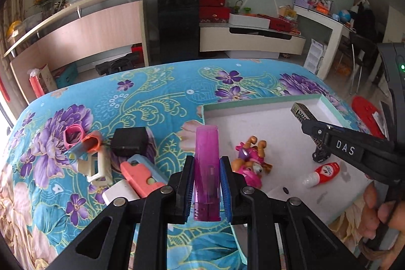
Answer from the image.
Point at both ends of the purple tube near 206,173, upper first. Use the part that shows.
208,125 and 204,221
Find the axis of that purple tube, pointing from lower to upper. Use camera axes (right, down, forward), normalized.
(0.05, -0.88, 0.47)
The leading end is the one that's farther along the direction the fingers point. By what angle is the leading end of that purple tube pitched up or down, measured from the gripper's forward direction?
up by 41 deg
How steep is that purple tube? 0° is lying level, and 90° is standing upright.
9 deg
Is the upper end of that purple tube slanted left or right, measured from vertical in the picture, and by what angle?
right by 2 deg
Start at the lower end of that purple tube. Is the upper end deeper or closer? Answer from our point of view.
deeper
